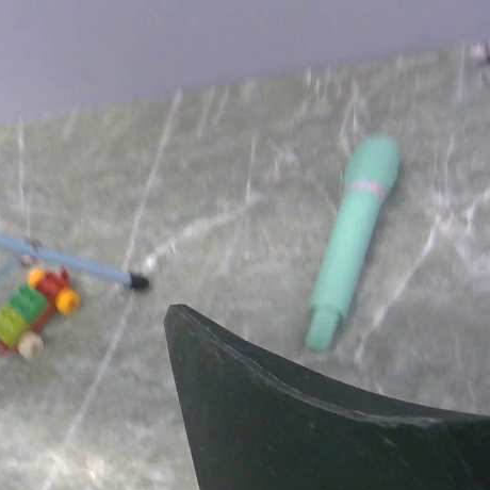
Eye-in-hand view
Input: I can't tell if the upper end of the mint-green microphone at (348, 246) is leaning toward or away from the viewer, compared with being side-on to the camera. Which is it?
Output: Away from the viewer
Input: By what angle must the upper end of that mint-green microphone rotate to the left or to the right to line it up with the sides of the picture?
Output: Turn it 17° to the left
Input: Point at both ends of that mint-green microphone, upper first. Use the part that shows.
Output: (381, 136) and (316, 349)
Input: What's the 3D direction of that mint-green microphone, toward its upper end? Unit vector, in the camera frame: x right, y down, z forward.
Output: [0.29, -0.85, 0.43]
